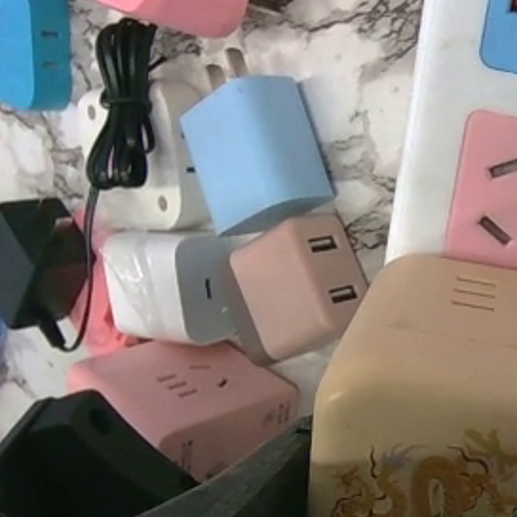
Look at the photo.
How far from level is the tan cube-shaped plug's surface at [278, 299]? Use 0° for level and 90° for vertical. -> 5 degrees
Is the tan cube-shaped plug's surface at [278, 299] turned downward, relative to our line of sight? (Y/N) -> Y
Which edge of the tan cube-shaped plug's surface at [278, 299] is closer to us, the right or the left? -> Right
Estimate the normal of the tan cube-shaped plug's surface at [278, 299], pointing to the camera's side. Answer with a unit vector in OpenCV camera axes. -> [-0.74, 0.14, -0.66]
